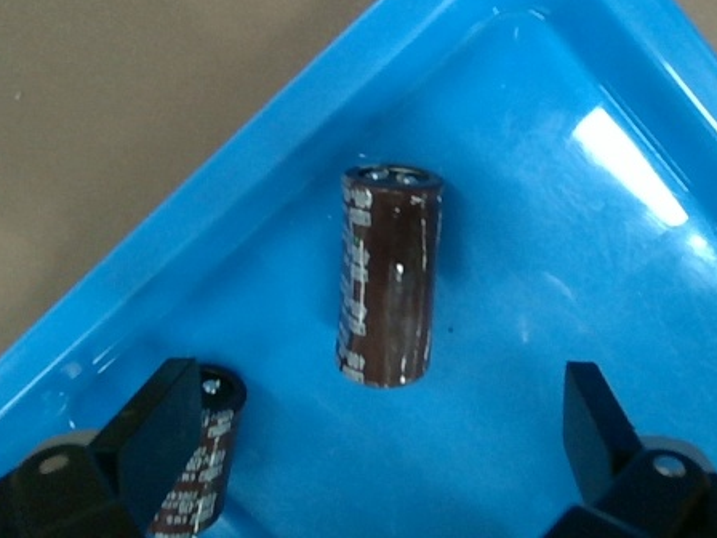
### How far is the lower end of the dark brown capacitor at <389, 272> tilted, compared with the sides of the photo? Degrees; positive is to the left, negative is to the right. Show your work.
Ends: lower <381, 386>; upper <396, 165>
Result: 4

